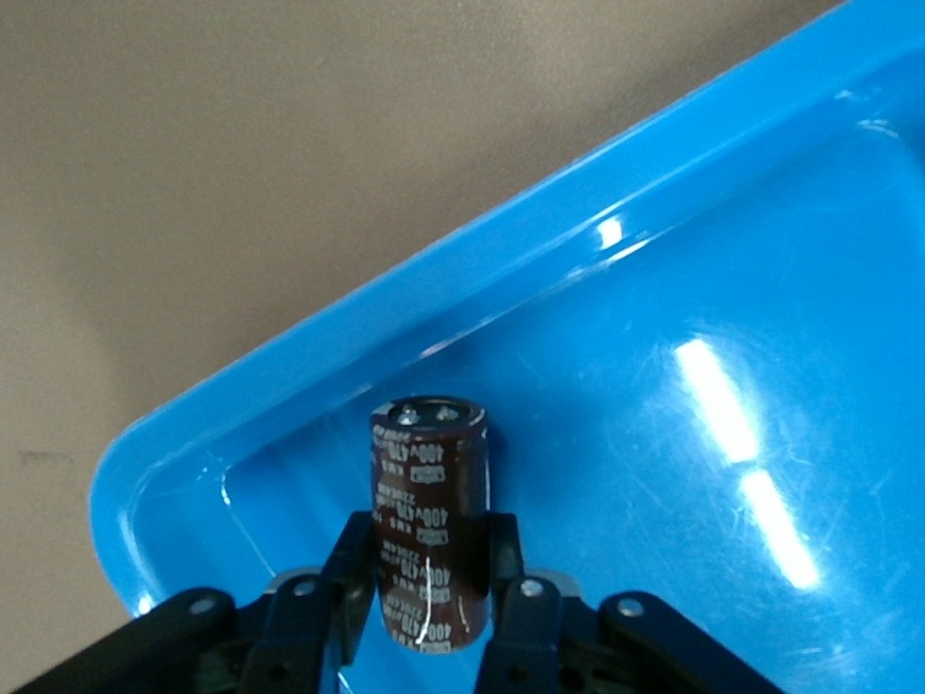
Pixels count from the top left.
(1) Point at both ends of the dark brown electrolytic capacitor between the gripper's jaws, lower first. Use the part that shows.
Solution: (440, 653) and (424, 397)
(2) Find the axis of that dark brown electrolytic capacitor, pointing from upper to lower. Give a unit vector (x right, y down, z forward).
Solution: [0.05, 0.99, 0.16]
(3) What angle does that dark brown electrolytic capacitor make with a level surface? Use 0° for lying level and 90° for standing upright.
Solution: 0°
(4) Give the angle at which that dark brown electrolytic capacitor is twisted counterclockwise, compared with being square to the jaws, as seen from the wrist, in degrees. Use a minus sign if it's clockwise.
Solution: 1
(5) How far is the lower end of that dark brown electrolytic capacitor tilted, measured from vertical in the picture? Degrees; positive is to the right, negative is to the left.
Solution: 4
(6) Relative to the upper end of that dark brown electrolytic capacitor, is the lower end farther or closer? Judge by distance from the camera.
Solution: farther
